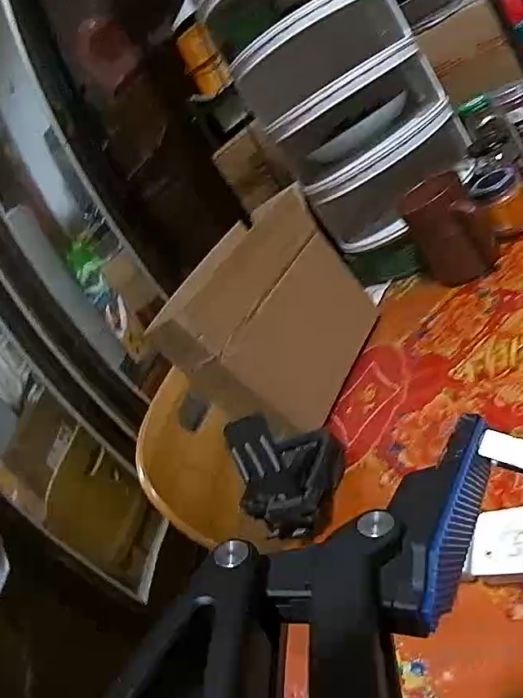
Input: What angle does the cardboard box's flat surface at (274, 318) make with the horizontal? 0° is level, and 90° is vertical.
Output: 89 degrees.
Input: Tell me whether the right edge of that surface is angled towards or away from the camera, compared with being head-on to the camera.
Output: Away.
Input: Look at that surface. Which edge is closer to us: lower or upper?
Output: Lower.
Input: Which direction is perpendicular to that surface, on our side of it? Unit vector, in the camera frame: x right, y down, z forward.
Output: [0.53, -0.15, -0.83]
